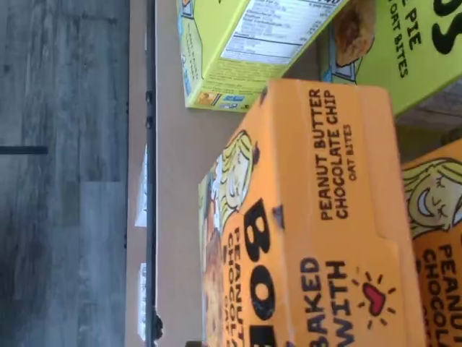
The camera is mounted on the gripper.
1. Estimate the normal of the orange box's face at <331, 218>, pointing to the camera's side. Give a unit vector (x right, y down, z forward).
(0.22, -0.26, -0.94)
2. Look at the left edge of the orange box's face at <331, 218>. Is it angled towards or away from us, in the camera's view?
Towards us
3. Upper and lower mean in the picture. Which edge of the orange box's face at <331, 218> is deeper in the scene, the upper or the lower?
The upper edge
